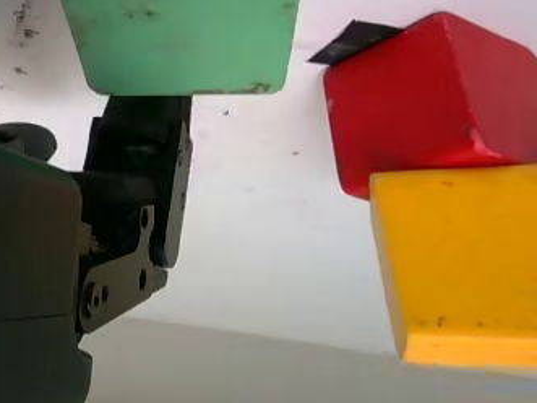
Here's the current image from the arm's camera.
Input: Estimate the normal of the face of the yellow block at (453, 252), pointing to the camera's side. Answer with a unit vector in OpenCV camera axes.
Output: [-0.06, -0.29, -0.96]
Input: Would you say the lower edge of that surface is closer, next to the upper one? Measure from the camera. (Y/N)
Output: Y
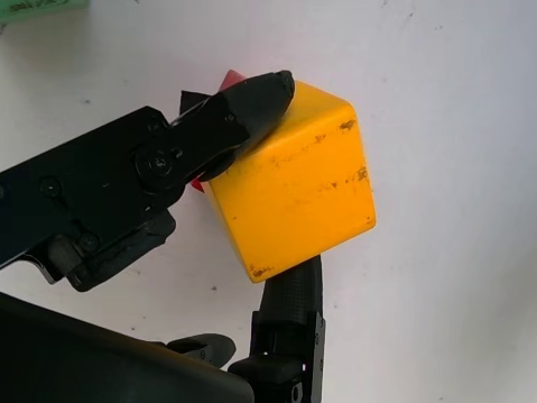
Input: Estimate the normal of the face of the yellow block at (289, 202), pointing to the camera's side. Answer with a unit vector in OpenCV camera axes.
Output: [0.46, 0.22, -0.86]
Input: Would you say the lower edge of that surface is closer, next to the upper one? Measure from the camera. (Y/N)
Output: N
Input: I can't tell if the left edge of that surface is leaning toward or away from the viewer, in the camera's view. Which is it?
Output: Toward the viewer
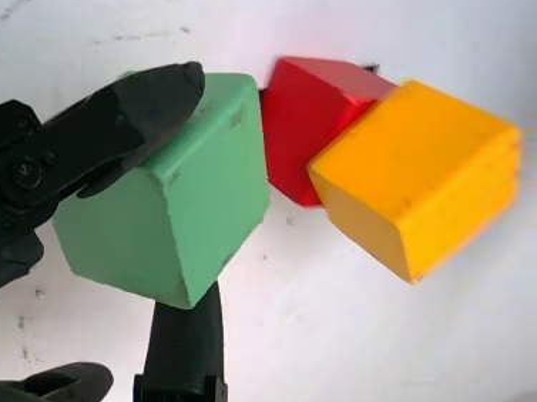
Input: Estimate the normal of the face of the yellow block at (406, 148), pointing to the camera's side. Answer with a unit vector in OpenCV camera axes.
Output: [-0.25, -0.54, -0.80]
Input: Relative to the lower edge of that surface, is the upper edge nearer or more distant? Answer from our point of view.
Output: More distant
